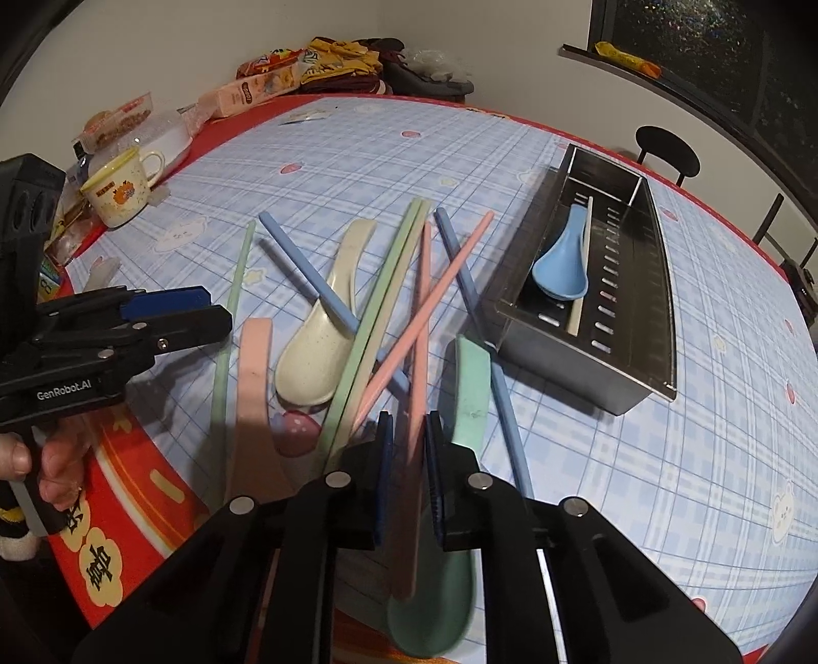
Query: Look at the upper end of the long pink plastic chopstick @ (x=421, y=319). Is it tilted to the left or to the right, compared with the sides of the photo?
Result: right
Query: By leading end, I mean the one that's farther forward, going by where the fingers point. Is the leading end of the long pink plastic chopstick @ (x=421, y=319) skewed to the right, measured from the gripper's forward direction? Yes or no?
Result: yes
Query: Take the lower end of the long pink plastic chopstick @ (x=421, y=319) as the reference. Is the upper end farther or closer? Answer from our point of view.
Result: farther
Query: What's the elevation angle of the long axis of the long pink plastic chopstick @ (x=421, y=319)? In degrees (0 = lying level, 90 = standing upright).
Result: 4 degrees
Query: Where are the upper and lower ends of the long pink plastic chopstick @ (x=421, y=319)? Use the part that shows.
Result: (x=492, y=211) and (x=349, y=427)
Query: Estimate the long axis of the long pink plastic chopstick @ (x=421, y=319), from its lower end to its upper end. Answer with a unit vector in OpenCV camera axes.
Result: (0.46, -0.69, 0.57)
